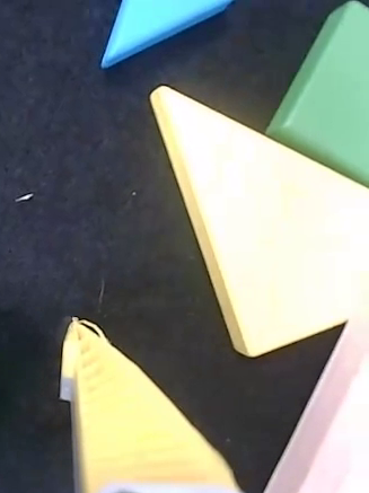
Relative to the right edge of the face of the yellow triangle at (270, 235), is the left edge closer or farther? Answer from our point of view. Closer.
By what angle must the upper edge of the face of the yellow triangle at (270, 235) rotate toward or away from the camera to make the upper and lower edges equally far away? 0°.
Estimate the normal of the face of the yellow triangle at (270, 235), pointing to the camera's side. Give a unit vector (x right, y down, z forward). x=0.32, y=0.02, z=-0.95
